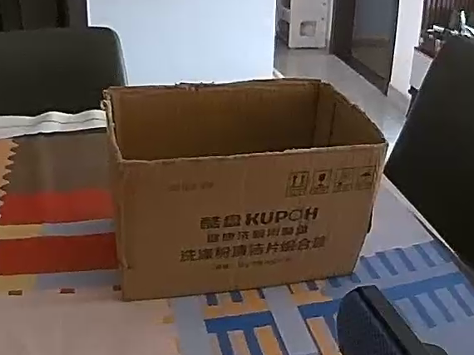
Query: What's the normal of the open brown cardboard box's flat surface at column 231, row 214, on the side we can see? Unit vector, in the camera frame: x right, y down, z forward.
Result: (0.24, 0.55, -0.80)
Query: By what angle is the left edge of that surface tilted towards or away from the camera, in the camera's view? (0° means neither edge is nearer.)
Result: 16 degrees towards the camera.
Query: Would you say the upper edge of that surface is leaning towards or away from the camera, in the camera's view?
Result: Towards the camera.
